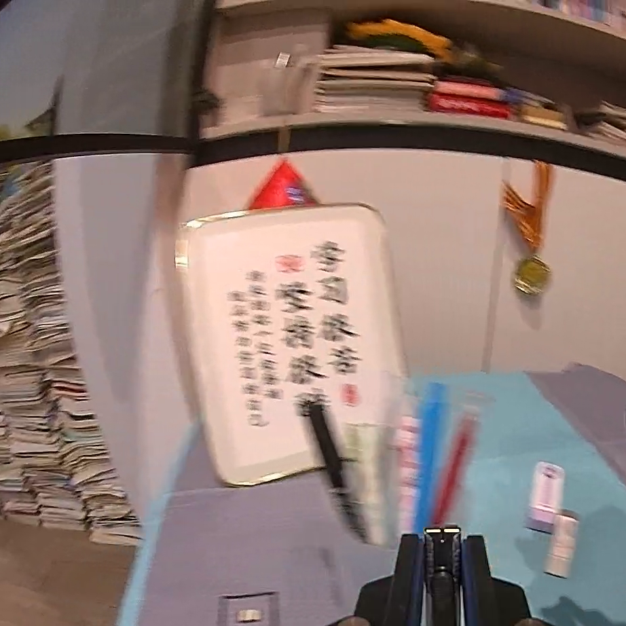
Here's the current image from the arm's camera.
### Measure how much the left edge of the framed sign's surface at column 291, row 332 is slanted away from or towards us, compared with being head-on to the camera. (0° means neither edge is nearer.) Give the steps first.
Normal (right, down, forward): (0.17, -0.18, -0.97)
Result: 7° towards

